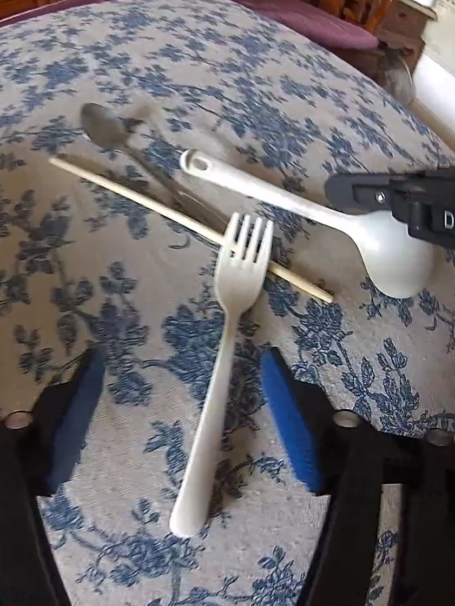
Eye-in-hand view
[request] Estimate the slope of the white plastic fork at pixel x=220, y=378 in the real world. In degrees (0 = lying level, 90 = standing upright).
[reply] 1°.
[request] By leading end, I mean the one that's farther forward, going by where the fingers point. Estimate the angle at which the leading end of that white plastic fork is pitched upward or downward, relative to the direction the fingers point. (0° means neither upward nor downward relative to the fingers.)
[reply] 43° upward.
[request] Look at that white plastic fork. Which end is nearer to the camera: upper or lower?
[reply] The lower end.
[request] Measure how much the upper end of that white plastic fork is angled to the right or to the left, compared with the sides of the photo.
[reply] 11° to the right.
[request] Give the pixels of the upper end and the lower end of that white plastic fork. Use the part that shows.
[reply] x=248, y=214 and x=183, y=537
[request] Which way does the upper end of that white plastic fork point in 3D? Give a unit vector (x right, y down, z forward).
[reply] x=0.16, y=-0.87, z=0.46
